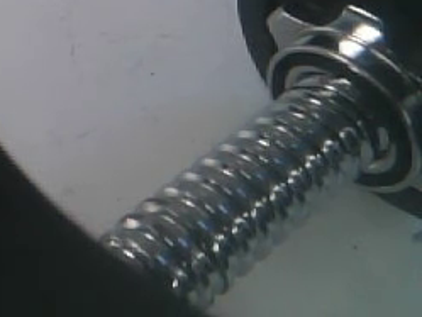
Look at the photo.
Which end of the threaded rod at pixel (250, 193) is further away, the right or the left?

right

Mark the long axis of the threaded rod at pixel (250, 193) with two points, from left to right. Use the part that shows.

(140, 290) and (363, 94)

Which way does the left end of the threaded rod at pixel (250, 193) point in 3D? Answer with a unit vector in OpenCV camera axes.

(-0.65, 0.56, -0.52)

